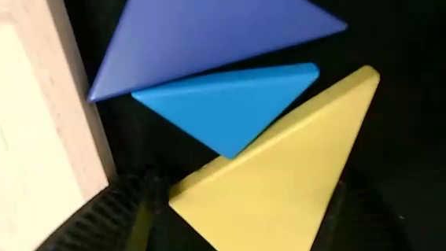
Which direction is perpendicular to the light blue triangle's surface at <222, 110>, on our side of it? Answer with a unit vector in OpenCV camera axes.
(0.15, 0.49, -0.86)
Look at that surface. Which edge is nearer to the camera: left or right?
Left.
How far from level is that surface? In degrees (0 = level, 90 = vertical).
4 degrees.
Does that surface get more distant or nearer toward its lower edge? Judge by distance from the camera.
More distant.
